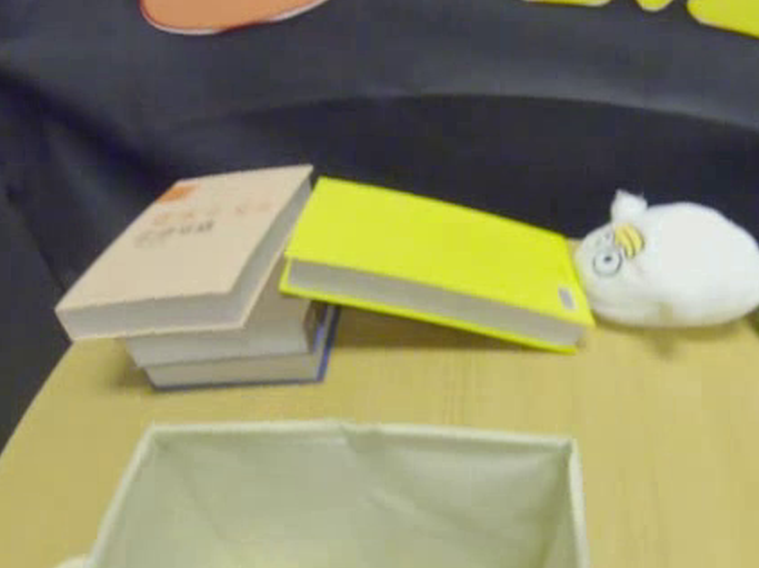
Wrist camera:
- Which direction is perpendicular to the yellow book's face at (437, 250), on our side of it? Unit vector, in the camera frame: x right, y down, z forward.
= x=0.28, y=-0.77, z=-0.58
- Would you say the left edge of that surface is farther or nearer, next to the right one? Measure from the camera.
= nearer
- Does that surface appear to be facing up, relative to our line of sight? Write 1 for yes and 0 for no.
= 1
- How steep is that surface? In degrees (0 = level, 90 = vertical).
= 25 degrees
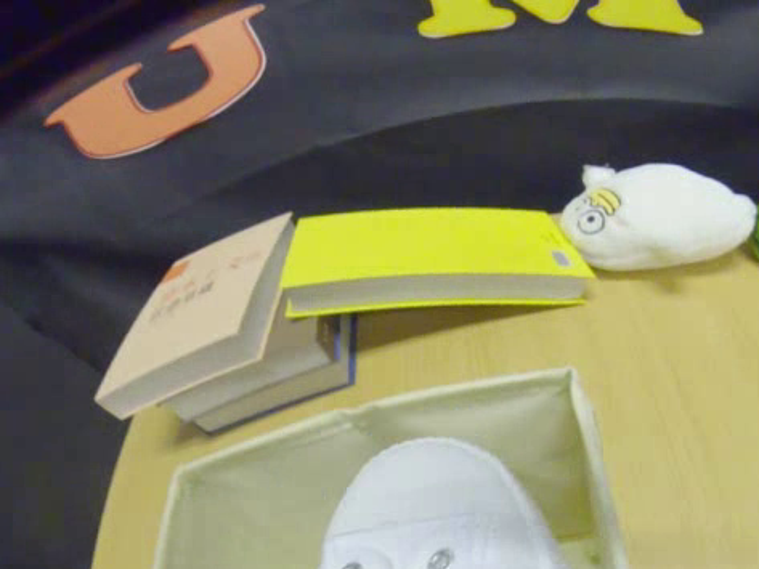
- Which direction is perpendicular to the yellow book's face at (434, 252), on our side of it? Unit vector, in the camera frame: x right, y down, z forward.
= x=0.02, y=-0.83, z=-0.56
